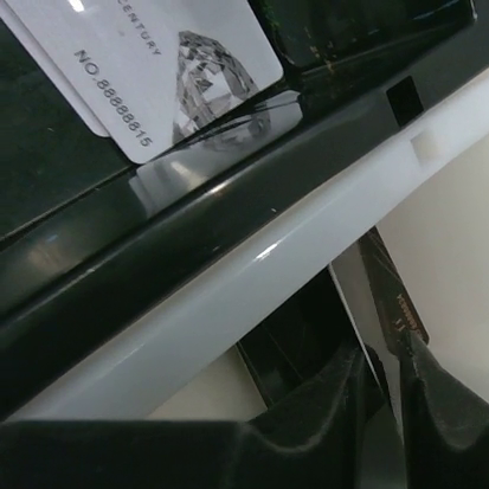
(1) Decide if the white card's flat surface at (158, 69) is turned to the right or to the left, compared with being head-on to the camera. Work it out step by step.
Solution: Normal (right, down, forward): [0.38, 0.11, -0.92]
Result: right
